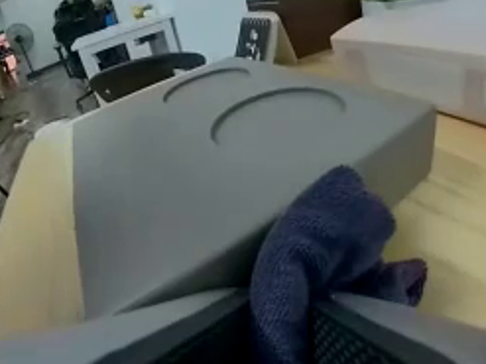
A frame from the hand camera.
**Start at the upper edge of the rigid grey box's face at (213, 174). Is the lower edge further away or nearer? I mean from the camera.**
nearer

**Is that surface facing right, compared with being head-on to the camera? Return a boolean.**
false

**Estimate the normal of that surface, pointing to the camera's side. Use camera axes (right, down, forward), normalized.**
[-0.27, -0.77, -0.59]

